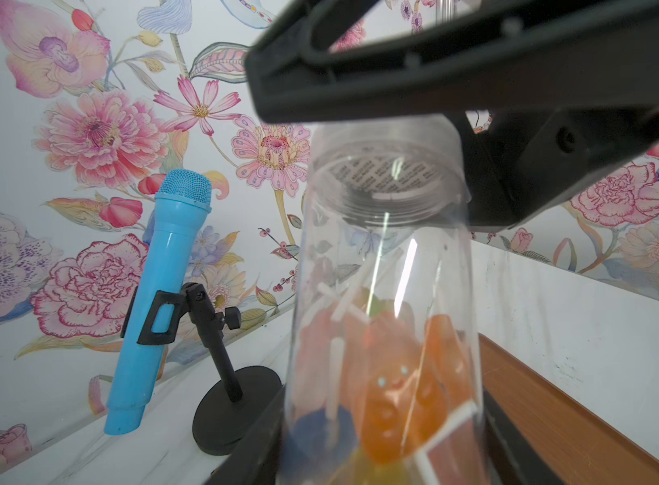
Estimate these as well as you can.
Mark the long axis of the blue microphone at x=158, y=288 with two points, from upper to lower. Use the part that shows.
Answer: x=191, y=171 and x=118, y=434
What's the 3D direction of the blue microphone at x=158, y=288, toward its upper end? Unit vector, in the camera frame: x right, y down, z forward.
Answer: (0.18, -0.98, 0.13)
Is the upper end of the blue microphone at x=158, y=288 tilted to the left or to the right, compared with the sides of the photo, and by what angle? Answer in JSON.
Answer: {"direction": "right", "degrees": 15}
